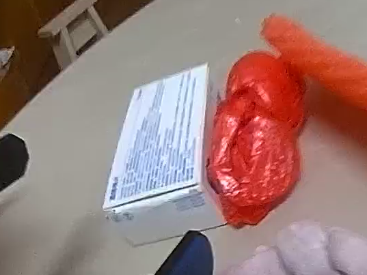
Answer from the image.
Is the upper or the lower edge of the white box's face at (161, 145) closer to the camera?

the lower edge

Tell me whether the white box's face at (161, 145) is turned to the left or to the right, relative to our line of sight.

to the left

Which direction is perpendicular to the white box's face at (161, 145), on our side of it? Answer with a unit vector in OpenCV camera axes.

[-0.43, -0.70, -0.57]

